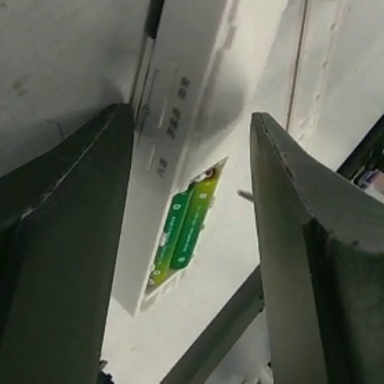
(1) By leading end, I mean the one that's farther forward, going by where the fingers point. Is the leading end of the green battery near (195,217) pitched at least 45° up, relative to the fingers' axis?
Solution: yes
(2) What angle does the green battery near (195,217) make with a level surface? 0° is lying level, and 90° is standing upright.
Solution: 2°
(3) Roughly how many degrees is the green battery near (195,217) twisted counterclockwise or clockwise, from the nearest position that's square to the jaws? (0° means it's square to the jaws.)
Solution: clockwise by 16°
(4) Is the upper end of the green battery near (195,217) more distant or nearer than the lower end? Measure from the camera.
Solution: nearer
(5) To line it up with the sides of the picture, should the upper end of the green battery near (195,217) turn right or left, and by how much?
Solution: turn it left by 19°
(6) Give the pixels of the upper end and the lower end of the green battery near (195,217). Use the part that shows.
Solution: (212,166) and (177,270)
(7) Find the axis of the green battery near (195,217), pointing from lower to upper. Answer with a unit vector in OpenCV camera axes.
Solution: (0.24, -0.74, -0.63)
